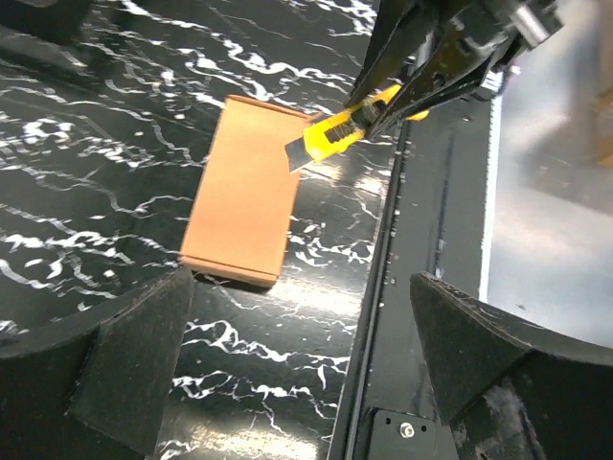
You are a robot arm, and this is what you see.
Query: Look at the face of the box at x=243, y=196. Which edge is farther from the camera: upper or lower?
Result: the upper edge
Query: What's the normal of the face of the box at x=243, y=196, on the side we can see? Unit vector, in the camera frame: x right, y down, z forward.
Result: (0.19, -0.28, -0.94)
